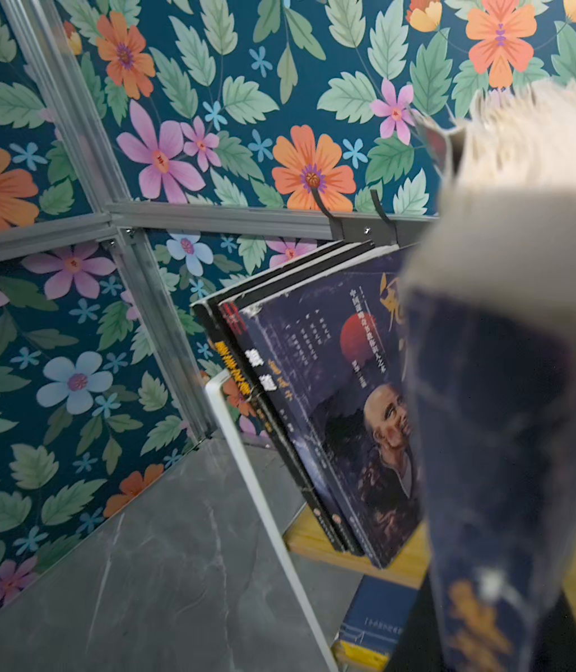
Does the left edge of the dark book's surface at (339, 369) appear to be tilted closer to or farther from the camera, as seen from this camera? Closer
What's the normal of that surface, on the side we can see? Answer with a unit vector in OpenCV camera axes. x=0.42, y=0.01, z=-0.91
